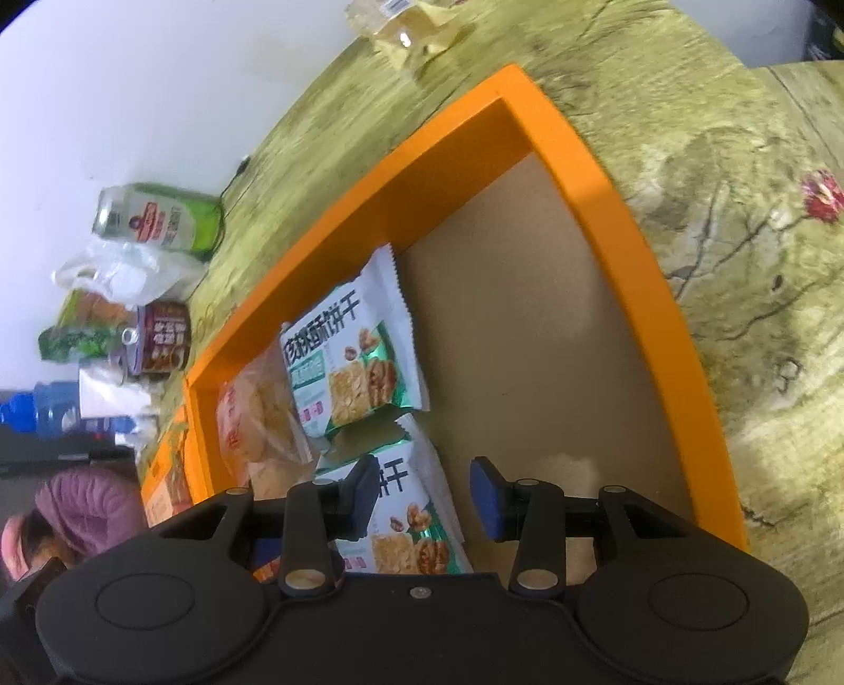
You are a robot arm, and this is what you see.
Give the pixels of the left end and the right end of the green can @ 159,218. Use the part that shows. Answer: 96,205 and 222,233
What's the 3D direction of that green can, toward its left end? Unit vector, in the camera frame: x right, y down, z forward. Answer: [-0.60, -0.10, -0.79]
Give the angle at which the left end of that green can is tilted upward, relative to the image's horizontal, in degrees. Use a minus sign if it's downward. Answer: 13
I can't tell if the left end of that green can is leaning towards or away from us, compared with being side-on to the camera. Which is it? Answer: towards
